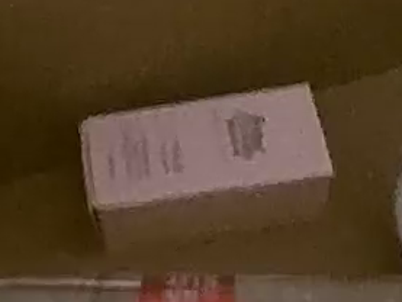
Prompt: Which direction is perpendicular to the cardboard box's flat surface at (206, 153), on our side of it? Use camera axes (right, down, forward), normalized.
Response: x=-0.02, y=-0.56, z=-0.83

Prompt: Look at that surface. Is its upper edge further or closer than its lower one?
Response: Further

